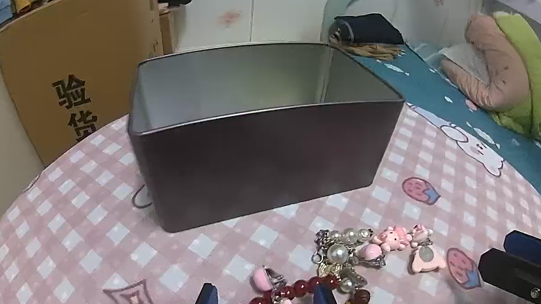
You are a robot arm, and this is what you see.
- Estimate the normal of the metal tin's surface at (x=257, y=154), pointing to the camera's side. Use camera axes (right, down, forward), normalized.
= x=0.33, y=0.61, z=-0.72
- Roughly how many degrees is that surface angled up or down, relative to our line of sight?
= Down by 40 degrees.
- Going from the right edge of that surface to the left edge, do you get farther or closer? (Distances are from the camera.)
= Closer.
